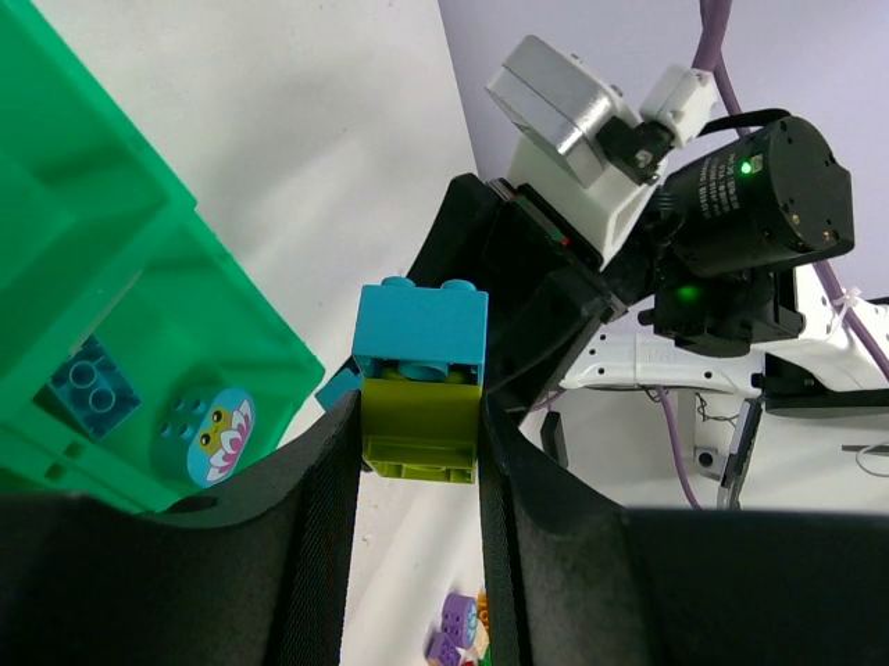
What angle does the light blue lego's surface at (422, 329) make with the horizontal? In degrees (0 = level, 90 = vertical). 68°.
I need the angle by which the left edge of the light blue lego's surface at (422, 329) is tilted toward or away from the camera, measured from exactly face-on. 3° away from the camera.
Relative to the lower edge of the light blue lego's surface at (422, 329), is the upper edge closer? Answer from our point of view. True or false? False.
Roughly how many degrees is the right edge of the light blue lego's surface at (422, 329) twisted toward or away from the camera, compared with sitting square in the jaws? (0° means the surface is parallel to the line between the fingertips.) 1° toward the camera.
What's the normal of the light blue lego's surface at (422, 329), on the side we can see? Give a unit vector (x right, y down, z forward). x=-0.02, y=-0.36, z=-0.93
